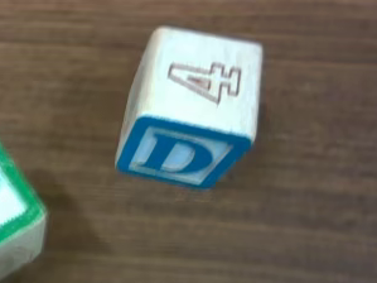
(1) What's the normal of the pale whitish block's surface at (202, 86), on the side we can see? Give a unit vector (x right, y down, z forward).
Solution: [0.30, -0.50, -0.81]
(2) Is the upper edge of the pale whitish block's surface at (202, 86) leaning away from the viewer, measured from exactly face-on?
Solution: yep
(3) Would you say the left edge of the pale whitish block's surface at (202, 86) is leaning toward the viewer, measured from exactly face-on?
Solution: yep
